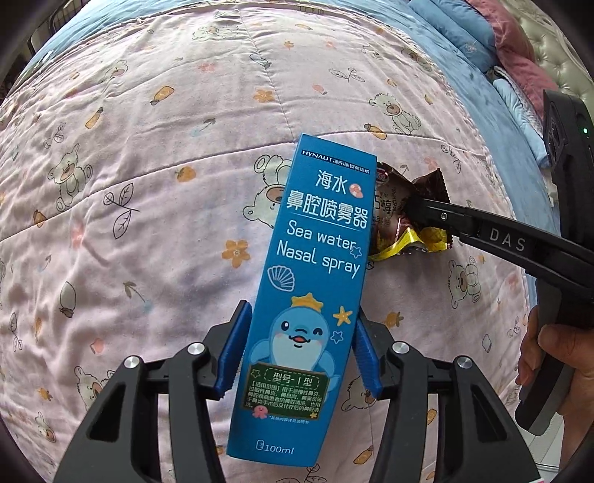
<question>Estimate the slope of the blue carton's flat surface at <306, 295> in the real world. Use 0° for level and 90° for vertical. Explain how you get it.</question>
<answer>Normal (right, down, forward): (0.12, -0.26, -0.96)
Up: (0.23, -0.20, -0.95)
Result: 7 degrees</answer>
